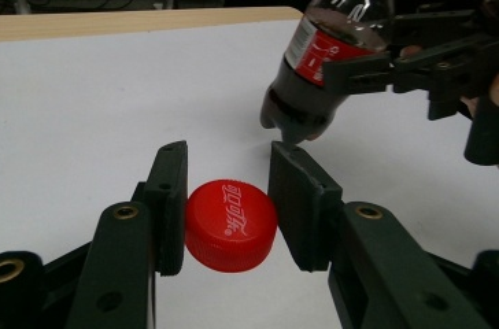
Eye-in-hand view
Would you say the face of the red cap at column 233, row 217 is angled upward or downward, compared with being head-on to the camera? Up
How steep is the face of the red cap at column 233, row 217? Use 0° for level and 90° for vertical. 8°
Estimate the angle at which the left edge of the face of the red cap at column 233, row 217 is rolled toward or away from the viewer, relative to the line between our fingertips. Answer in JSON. {"direction": "toward", "degrees": 7}
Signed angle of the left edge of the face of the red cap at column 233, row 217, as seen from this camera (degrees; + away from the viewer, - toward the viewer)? -12
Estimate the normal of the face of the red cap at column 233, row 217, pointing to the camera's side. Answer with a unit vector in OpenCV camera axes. x=0.21, y=-0.70, z=-0.68
